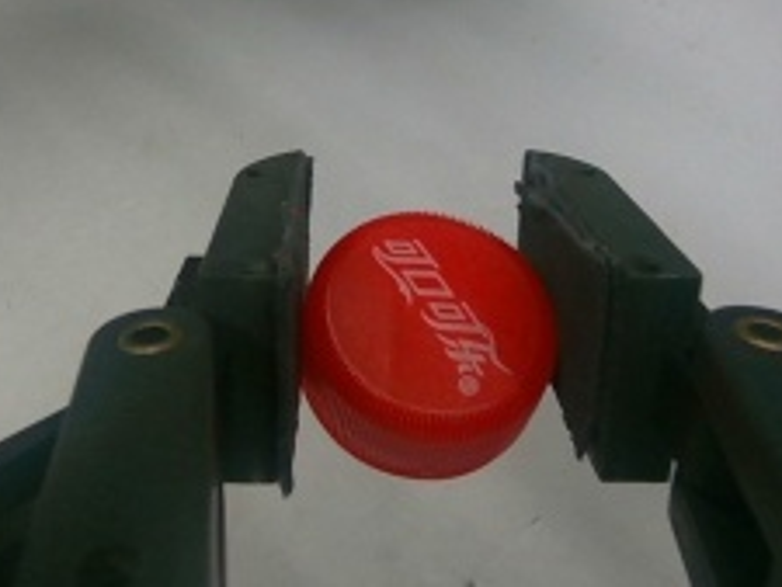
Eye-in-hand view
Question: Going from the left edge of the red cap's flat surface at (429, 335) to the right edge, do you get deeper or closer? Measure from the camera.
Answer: Deeper

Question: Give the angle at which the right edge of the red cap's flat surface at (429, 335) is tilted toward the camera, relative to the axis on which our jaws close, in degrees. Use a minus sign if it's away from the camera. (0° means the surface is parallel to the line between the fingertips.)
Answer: -3

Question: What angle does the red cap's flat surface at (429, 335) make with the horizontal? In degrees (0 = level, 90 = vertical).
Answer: 11 degrees

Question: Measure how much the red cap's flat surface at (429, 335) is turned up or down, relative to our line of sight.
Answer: 26 degrees up

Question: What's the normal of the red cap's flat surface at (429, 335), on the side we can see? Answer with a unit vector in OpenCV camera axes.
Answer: [0.10, -0.48, -0.87]

